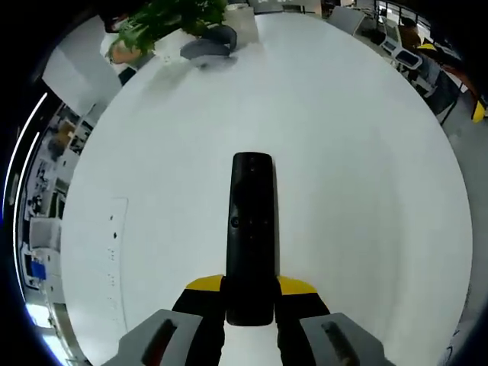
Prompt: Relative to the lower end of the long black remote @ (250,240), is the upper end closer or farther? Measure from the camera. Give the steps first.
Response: Ends: upper (251,152); lower (249,326)
Axis, lower to upper (right, down, forward): [0.03, -0.89, 0.46]
Result: farther

